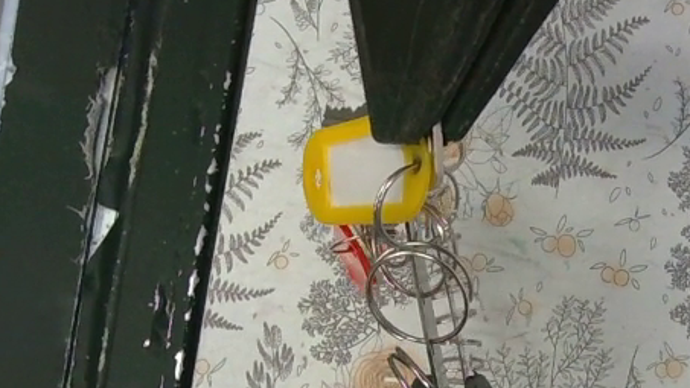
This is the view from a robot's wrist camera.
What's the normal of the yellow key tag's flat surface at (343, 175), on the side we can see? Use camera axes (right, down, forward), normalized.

(-0.67, -0.03, -0.74)

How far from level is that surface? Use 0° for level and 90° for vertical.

36°

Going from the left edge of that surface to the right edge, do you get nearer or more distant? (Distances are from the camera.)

Nearer

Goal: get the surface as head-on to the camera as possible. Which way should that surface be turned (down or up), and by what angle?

Turn it down by 4°

